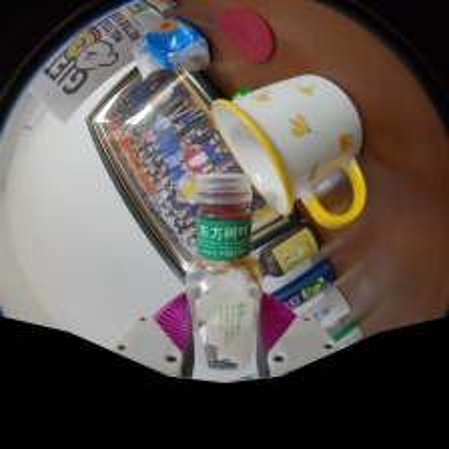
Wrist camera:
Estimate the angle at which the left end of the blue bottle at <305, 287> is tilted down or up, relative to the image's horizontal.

33 deg down

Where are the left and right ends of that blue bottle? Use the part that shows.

<278, 304> and <331, 268>

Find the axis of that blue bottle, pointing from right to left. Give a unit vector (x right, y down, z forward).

[-0.84, 0.53, 0.10]

